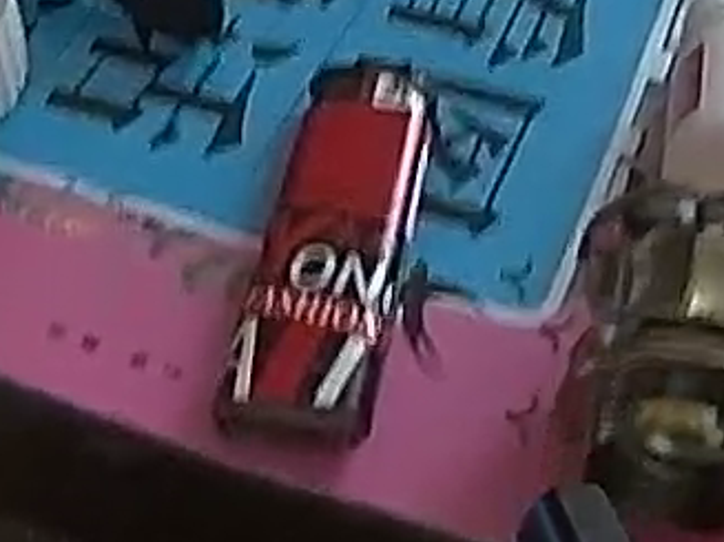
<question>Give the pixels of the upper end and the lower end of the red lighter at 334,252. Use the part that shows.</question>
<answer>378,61 and 289,443</answer>
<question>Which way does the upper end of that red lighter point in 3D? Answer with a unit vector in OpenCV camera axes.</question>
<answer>(0.15, -0.73, 0.67)</answer>
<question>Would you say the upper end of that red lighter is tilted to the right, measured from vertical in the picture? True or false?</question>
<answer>true</answer>
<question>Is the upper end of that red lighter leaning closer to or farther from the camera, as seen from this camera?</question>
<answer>farther</answer>
